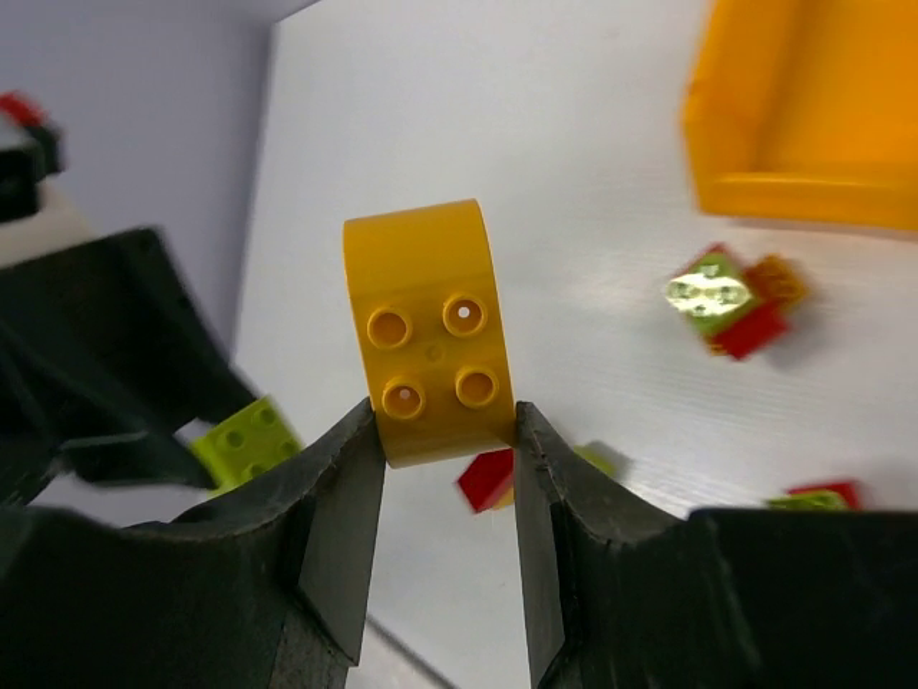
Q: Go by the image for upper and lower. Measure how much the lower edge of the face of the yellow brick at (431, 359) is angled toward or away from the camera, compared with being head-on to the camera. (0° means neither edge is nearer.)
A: 15° away from the camera.
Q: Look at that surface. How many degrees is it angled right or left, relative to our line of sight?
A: 0°.
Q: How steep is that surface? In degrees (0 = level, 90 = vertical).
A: 49°.
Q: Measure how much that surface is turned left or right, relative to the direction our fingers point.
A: 6° right.
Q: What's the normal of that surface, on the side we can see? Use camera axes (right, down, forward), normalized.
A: (0.06, 0.24, -0.97)
